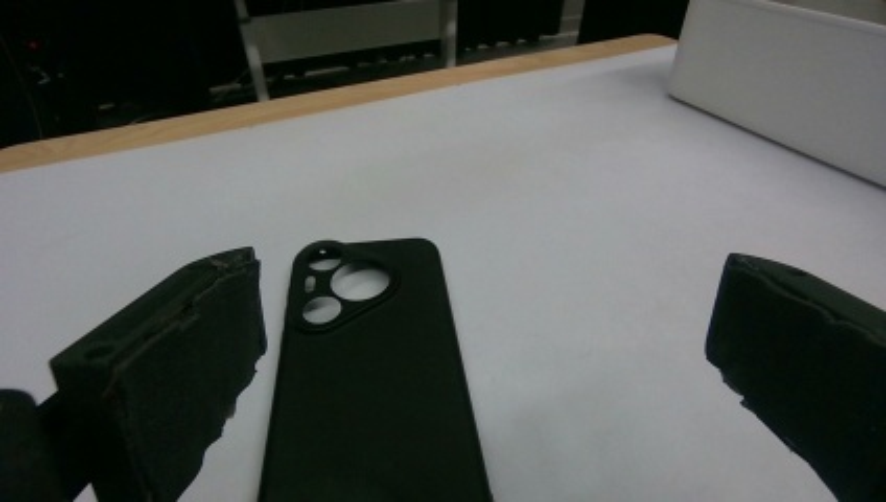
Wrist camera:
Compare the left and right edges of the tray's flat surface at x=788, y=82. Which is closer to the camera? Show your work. Normal (right, down, forward): x=-0.86, y=0.36, z=-0.36
Result: the right edge
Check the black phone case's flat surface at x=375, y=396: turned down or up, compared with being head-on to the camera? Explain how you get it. Normal (right, down, forward): x=0.02, y=-0.76, z=-0.65
Result: up
